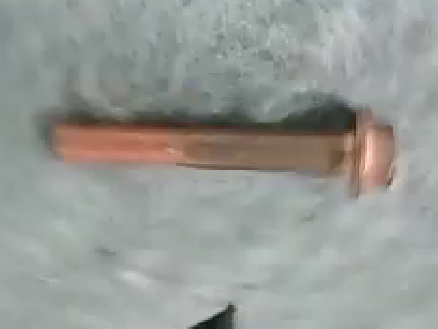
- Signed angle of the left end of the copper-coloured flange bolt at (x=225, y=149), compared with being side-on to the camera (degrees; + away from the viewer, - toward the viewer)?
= 0
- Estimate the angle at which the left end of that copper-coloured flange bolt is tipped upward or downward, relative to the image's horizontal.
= up by 3°
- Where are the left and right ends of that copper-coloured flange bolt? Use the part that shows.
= (x=51, y=139) and (x=394, y=158)
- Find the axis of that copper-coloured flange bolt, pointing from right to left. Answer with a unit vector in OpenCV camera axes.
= (-1.00, -0.05, 0.01)
